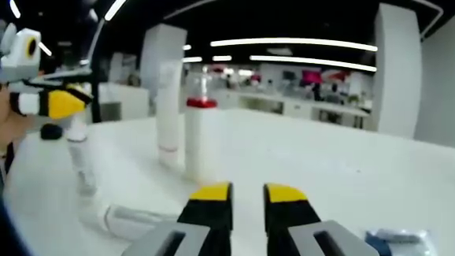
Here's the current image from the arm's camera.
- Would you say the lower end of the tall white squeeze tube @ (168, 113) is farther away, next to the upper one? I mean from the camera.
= yes
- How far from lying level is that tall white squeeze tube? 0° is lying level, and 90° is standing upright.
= 89 degrees
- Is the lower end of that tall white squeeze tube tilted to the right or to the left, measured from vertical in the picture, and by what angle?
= left by 1 degree
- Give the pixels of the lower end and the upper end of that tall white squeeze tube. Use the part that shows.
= (170, 168) and (171, 59)
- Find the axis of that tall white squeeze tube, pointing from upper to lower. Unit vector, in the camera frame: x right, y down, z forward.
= [-0.07, 0.97, 0.24]
